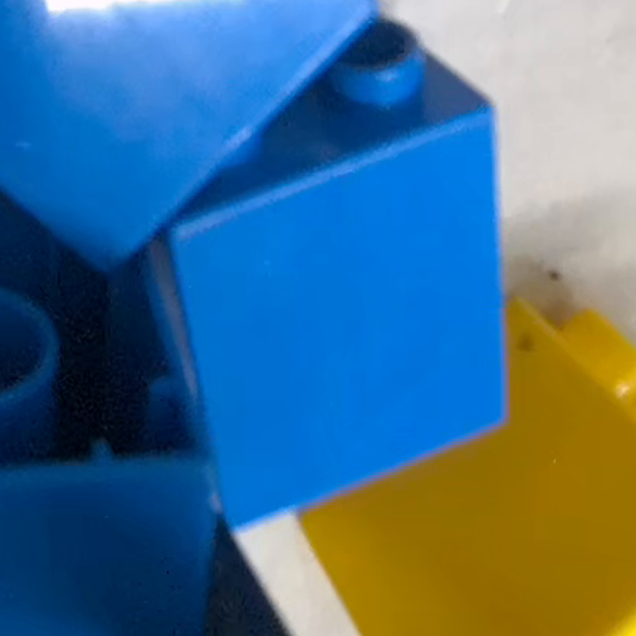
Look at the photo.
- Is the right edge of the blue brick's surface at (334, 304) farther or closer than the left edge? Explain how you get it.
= Normal (right, down, forward): x=0.44, y=0.61, z=-0.66
Result: Farther
